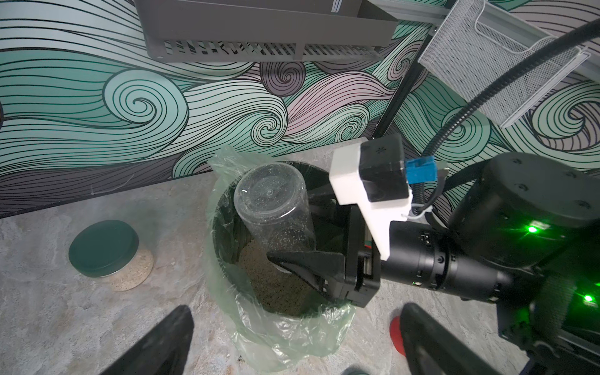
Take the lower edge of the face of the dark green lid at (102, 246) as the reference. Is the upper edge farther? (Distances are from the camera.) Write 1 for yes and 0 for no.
1

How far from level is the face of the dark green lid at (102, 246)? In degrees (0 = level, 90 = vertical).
3 deg

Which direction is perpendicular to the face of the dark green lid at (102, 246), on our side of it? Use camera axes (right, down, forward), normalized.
x=0.23, y=-0.58, z=-0.78

